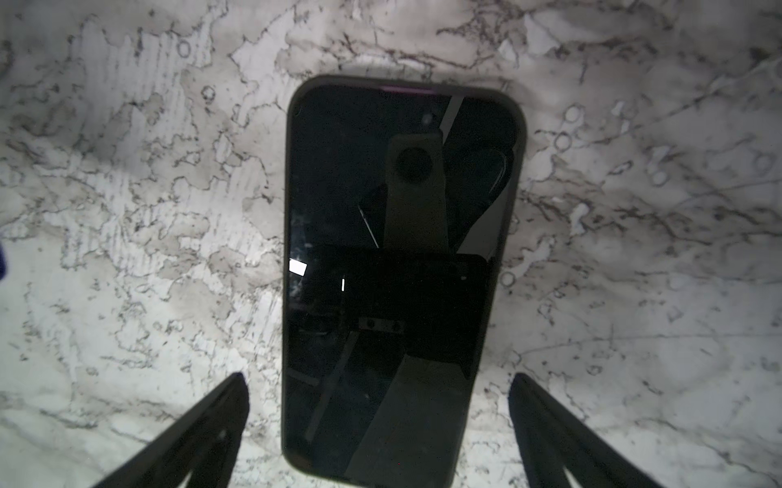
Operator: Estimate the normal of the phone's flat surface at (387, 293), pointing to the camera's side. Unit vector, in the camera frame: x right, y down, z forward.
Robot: (-0.08, 0.24, -0.97)
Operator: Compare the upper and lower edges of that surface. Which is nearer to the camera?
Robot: upper
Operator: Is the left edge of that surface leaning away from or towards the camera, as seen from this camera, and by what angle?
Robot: away by 6 deg
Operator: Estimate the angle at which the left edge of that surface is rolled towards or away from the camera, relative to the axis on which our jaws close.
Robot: away by 7 deg
